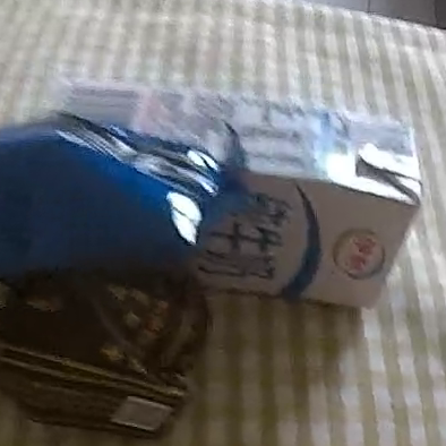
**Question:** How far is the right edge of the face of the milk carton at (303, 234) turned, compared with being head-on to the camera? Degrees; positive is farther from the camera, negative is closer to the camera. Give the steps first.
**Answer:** Normal (right, down, forward): [-0.08, 0.68, -0.73]
Result: -1

